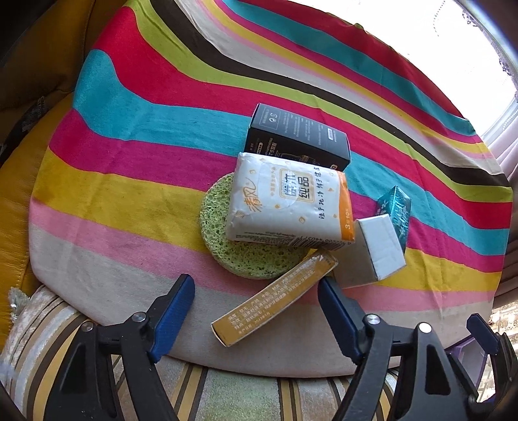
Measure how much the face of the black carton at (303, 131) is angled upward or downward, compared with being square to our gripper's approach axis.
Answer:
37 deg up
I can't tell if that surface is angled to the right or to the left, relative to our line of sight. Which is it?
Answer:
right
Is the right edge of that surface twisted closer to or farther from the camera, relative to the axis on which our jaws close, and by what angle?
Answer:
10 deg farther
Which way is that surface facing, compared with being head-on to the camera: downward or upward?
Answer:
up
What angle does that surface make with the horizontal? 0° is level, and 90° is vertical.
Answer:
2 deg
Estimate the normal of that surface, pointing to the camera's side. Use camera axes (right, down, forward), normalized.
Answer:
[0.20, -0.42, -0.88]
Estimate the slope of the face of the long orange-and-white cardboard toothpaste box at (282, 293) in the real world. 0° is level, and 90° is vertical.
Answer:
4 deg
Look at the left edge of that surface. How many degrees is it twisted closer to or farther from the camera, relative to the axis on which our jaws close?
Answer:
7 deg closer
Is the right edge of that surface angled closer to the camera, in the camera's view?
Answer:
nope
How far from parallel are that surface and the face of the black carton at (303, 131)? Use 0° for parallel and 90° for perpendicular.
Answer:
5 deg
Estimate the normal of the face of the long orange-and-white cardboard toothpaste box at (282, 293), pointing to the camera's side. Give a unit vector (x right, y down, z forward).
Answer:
[0.16, -0.49, -0.86]
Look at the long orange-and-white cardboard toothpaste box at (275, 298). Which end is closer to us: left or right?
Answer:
left
